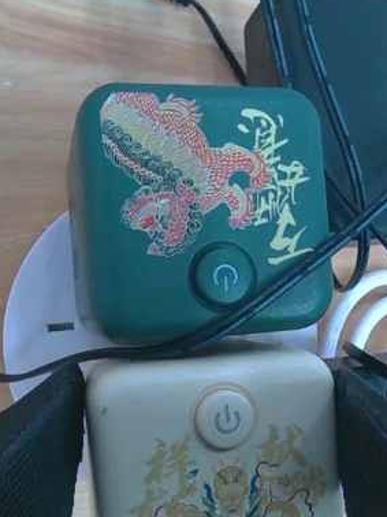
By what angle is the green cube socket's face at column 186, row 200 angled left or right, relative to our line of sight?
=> 13 degrees right
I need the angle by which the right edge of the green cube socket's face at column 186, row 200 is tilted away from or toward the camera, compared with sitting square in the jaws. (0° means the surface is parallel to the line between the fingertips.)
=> 16 degrees away
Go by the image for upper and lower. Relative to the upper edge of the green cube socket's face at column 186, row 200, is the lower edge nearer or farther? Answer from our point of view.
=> Nearer
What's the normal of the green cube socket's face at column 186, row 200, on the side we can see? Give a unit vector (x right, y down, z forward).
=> x=0.23, y=-0.12, z=-0.97
